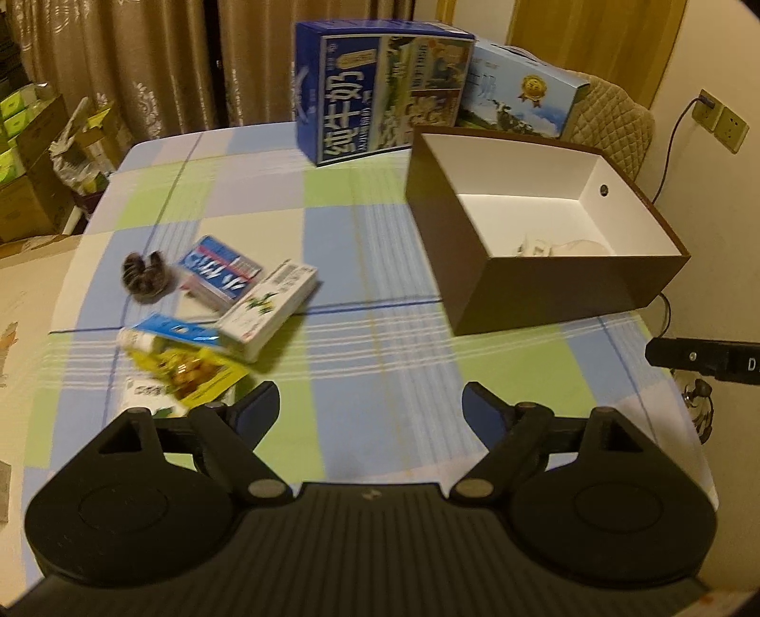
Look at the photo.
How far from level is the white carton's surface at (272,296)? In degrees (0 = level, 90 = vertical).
14 degrees.

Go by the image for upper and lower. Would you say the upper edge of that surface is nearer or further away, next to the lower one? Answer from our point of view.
Further away.

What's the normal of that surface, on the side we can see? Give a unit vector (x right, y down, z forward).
x=0.20, y=-0.73, z=-0.65

